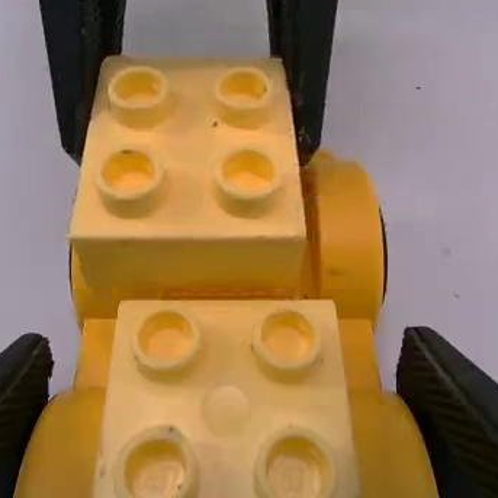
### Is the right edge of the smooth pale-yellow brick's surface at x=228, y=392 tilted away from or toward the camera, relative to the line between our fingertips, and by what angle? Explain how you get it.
Normal (right, down, forward): [0.06, -0.54, -0.84]
Line between the fingertips: [1.00, -0.01, 0.02]
Result: away by 3 degrees

